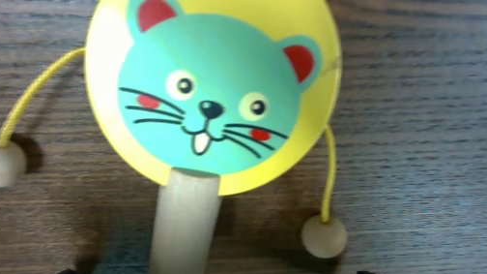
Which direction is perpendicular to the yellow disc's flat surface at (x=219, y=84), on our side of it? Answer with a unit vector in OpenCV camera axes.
(0.08, 0.31, -0.95)
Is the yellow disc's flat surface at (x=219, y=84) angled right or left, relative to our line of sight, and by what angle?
right by 1 degree
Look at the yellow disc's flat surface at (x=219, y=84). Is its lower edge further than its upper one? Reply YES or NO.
YES
